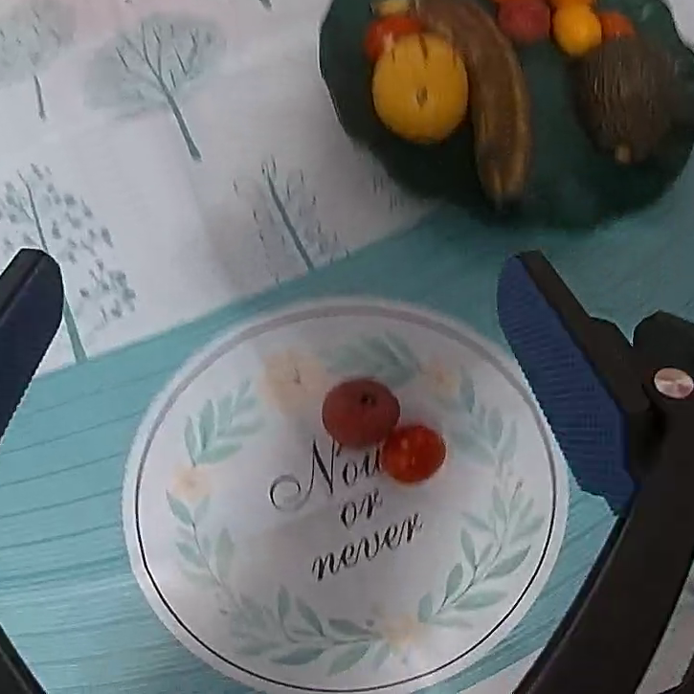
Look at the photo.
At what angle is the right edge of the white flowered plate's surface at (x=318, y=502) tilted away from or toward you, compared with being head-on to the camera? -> toward me by 2 deg
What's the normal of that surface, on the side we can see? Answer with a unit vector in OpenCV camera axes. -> (0.01, -0.22, -0.98)
